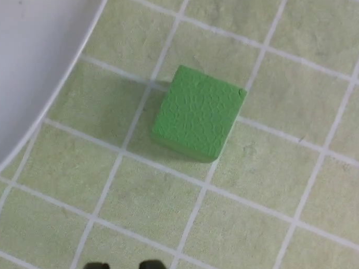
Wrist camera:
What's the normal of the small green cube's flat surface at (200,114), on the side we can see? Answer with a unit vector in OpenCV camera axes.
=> [0.07, -0.16, -0.98]
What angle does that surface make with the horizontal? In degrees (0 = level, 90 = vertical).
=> 1°
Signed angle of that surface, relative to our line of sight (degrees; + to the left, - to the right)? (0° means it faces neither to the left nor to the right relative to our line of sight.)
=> -7
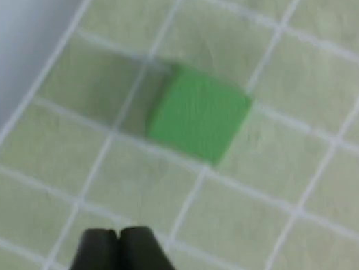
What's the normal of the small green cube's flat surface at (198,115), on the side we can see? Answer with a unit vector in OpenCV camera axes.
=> [0.08, 0.16, -0.98]
